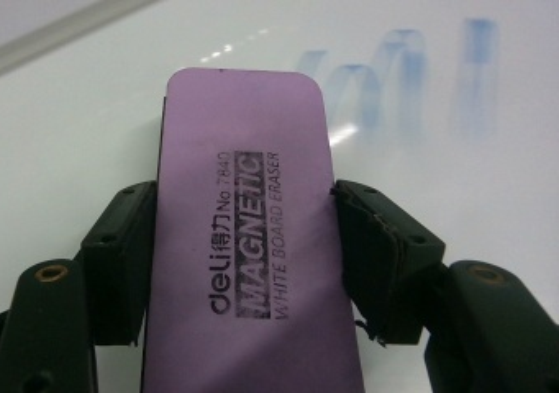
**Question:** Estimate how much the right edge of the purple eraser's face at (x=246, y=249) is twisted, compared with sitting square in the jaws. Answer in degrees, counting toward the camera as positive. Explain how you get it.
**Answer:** Normal (right, down, forward): x=0.21, y=-0.41, z=-0.89
Line between the fingertips: x=0.98, y=0.00, z=0.19
Result: -2

